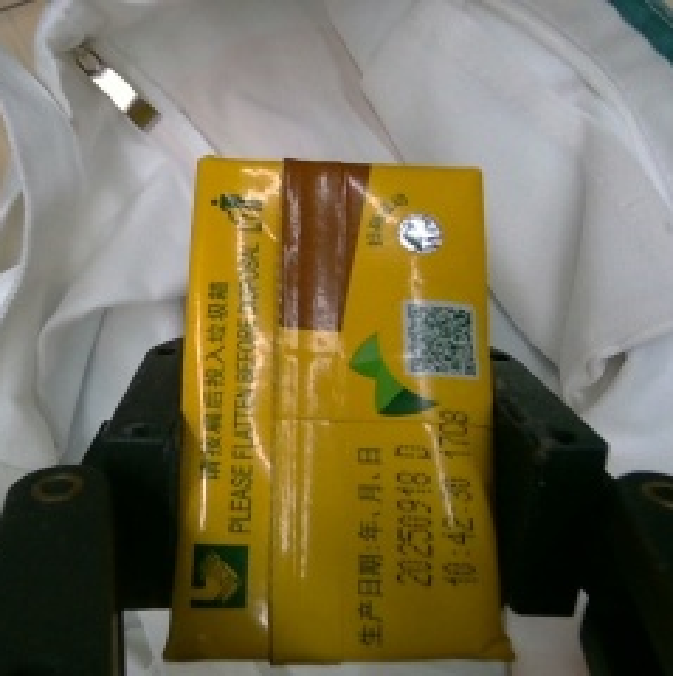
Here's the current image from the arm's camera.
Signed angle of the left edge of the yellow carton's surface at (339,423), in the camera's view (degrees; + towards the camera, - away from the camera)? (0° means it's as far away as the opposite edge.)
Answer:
7
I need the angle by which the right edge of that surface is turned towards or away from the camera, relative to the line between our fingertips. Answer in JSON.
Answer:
{"direction": "none", "degrees": 0}
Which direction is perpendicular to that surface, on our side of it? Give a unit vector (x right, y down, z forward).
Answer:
[0.12, -0.24, -0.96]
